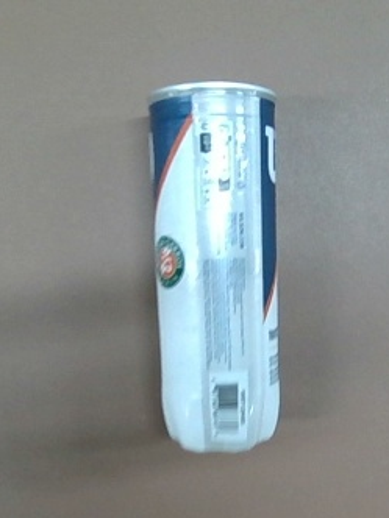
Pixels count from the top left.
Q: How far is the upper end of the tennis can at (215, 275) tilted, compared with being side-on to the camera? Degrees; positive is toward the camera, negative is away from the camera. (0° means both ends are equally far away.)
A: 4
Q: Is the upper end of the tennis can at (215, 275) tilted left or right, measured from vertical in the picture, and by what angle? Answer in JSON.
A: {"direction": "left", "degrees": 2}
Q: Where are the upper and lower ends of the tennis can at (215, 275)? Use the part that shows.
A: (206, 81) and (222, 452)
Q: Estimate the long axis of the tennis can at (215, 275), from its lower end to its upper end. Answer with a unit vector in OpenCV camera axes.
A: (-0.04, -1.00, -0.03)
